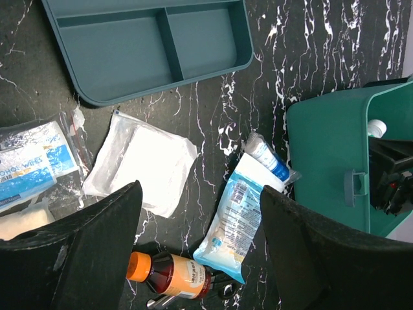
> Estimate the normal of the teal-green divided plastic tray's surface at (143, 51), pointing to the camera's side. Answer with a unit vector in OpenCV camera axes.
(0.55, 0.10, -0.83)
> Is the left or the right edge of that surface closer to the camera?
left
